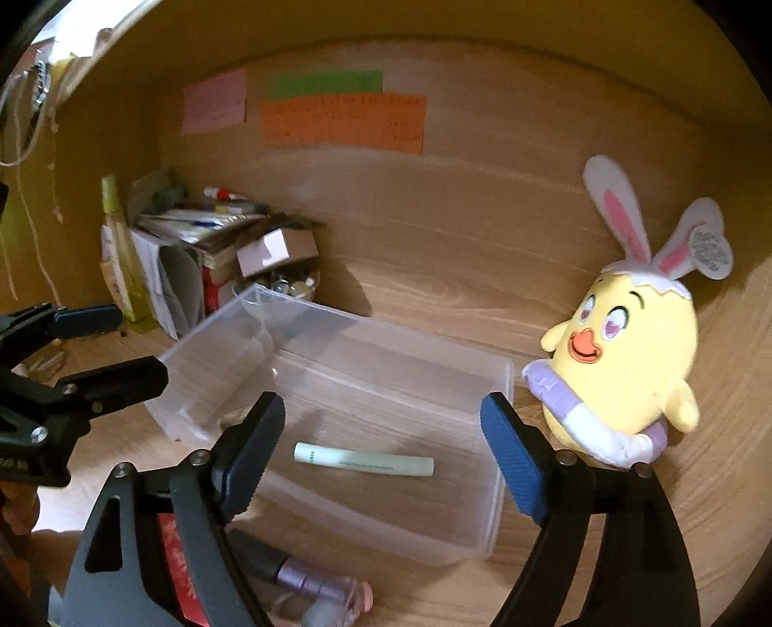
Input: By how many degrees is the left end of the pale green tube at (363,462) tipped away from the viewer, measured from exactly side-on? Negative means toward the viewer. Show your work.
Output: Ends: left (294,452); right (433,467)
Axis, right to left (right, down, forward): [-0.99, -0.11, -0.03]
Result: -1
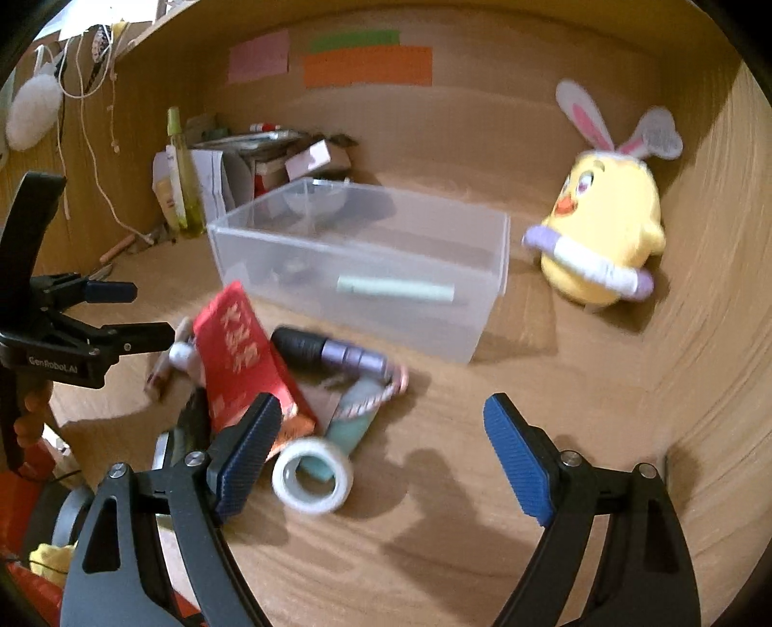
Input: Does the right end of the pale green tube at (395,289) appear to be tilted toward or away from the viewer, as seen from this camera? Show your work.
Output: Ends: right (454,295); left (336,283)
Axis, left to right (right, down, forward): [0.91, 0.12, -0.40]
Result: toward the viewer
